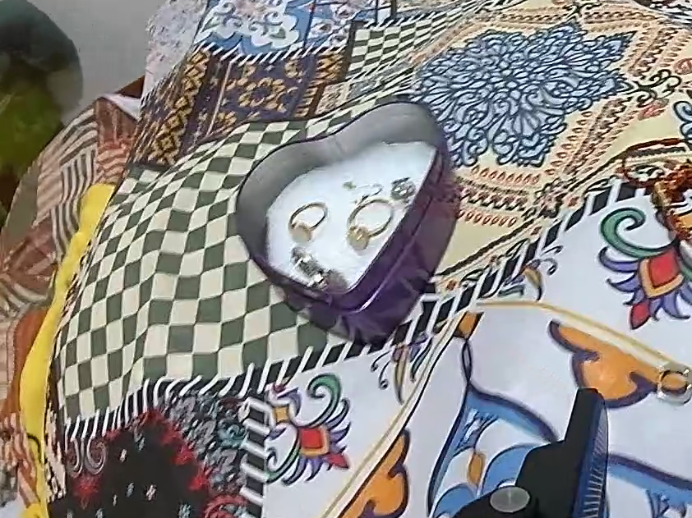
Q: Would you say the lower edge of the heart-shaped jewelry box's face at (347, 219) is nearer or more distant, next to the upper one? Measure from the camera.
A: nearer
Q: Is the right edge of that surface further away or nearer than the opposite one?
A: nearer
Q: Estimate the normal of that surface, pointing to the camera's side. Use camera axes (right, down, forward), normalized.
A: x=-0.42, y=-0.62, z=-0.66
